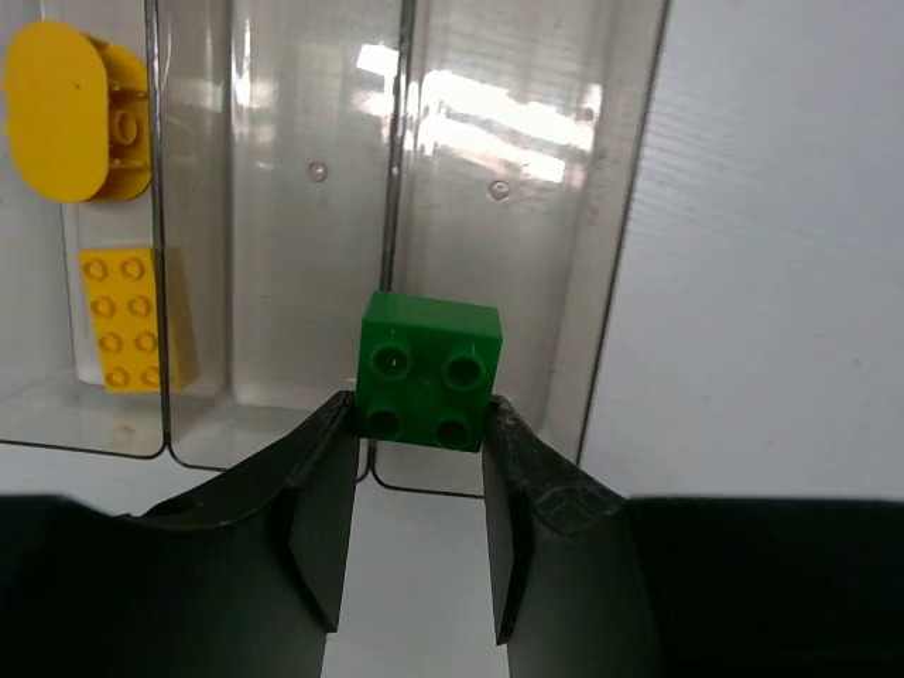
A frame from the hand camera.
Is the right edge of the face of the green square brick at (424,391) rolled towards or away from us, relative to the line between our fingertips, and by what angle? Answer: 1 degree towards
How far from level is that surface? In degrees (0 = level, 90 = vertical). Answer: 3 degrees
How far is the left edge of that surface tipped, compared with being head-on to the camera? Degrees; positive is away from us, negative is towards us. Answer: 3
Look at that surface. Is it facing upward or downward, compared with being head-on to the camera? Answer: down
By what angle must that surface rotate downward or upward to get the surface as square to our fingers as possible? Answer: turn it 31 degrees down
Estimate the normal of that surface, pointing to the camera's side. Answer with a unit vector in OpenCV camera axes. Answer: x=-0.01, y=0.32, z=-0.95
